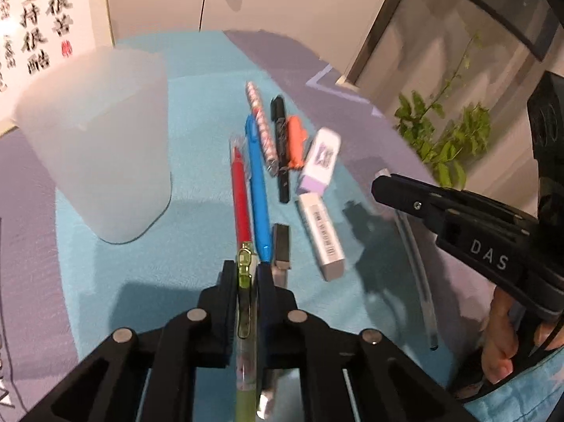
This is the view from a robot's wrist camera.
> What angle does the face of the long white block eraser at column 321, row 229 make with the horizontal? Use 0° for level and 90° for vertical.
12 degrees
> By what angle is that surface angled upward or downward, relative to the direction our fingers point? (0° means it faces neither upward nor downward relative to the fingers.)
43 degrees up
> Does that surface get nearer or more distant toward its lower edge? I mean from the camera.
nearer
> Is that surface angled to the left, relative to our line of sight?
no
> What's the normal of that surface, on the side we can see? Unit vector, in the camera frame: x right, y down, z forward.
(0.11, -0.46, -0.88)
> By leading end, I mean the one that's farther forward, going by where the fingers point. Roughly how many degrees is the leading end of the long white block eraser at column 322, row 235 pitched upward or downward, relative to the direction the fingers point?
47 degrees up
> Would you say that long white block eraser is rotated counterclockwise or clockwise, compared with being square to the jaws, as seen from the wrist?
CCW
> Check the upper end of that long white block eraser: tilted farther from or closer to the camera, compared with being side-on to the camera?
farther
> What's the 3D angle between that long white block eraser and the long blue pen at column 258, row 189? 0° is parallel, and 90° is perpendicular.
11 degrees
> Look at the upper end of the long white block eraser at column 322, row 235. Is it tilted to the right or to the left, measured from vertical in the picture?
left
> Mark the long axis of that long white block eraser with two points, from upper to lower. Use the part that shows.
column 306, row 191 and column 338, row 278
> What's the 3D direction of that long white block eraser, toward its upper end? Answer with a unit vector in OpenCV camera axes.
(-0.29, -0.87, 0.40)
